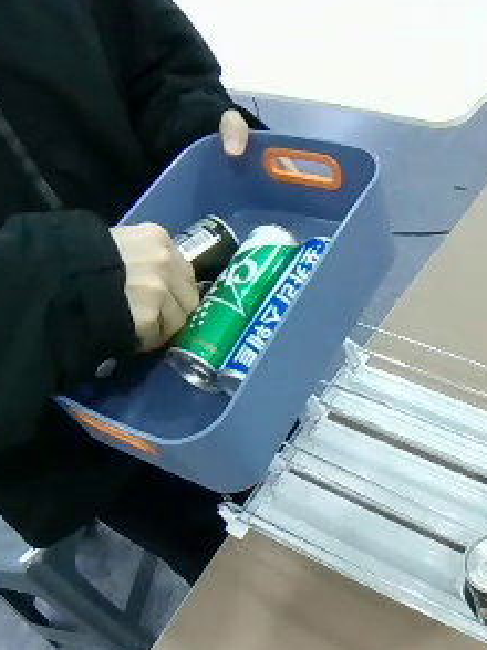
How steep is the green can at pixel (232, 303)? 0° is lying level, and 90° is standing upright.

2°.

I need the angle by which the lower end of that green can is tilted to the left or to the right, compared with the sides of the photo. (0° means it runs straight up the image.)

To the left by 34°.

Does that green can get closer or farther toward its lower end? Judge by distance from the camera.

Closer.

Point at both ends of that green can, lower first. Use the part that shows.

(182, 378) and (284, 228)

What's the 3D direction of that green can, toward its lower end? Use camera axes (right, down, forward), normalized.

x=-0.50, y=0.77, z=-0.39

